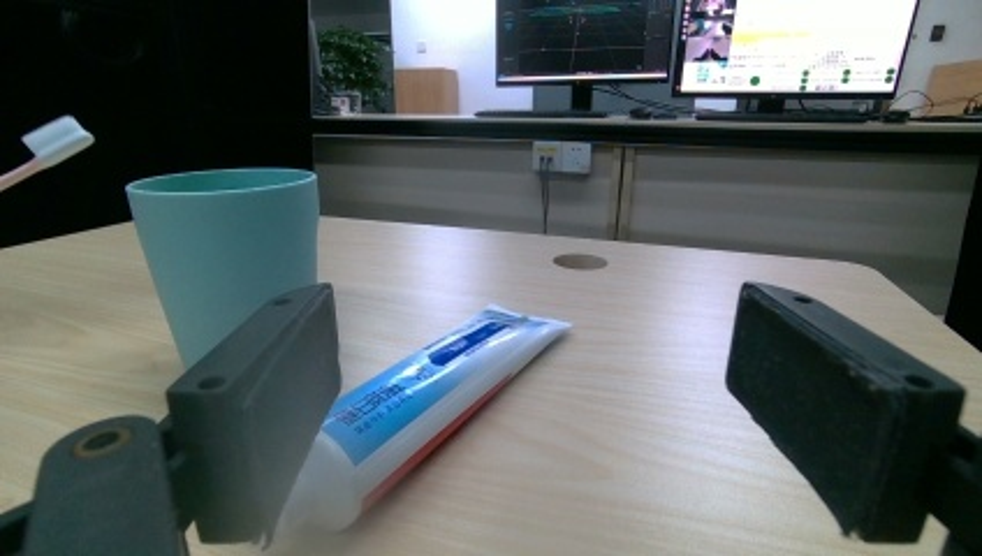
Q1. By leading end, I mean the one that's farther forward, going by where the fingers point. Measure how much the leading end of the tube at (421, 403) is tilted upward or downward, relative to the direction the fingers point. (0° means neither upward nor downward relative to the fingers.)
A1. downward by 2°

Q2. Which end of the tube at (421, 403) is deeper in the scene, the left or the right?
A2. the right end

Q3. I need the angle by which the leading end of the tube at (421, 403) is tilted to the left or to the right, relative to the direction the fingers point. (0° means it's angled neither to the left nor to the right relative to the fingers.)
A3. to the right by 26°

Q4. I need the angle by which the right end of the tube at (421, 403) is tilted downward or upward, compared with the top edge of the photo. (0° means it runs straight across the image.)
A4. upward by 40°

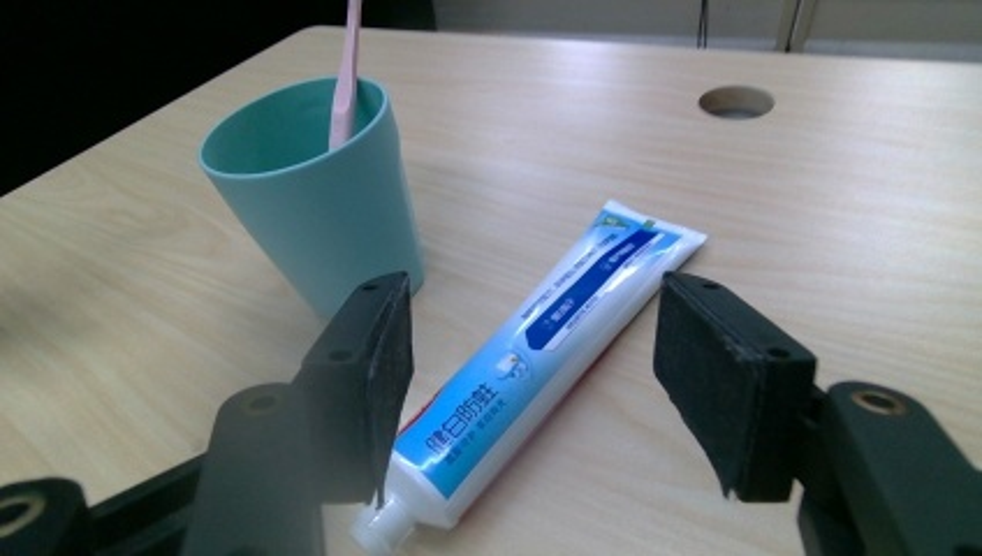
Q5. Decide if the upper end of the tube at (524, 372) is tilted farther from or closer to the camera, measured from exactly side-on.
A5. farther from the camera

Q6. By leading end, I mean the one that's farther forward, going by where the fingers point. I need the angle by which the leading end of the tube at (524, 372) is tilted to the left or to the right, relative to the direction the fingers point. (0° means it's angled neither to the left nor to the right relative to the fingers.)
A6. to the right by 43°

